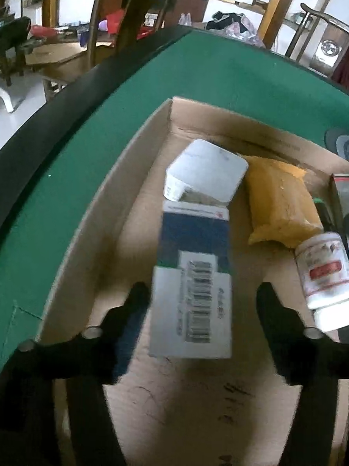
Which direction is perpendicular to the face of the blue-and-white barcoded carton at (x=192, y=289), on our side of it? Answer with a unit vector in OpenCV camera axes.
x=0.04, y=-0.47, z=-0.88

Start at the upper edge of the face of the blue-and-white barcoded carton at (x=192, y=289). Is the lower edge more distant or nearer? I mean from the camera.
nearer

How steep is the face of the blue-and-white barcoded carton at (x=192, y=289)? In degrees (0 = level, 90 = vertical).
6 degrees

